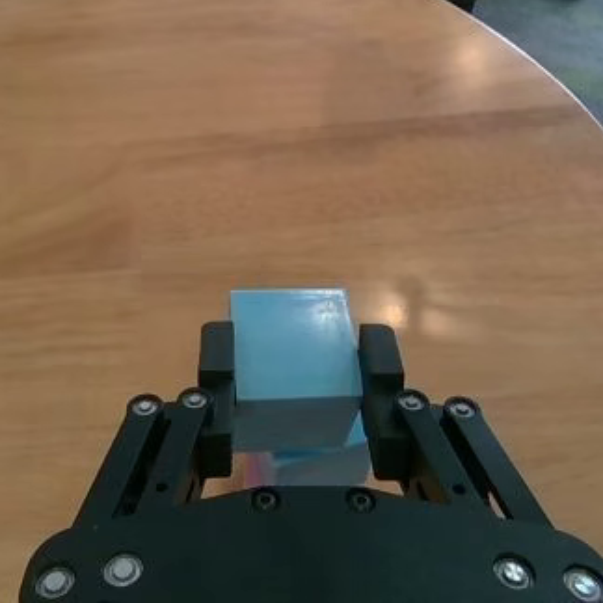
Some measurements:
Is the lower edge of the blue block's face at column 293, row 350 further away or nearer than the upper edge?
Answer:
Nearer
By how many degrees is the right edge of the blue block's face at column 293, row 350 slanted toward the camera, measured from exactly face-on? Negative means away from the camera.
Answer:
-4
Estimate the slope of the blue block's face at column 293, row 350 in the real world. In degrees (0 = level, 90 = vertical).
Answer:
7°
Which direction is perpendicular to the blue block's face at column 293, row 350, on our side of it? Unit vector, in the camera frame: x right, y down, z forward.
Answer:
x=0.07, y=-0.65, z=-0.76
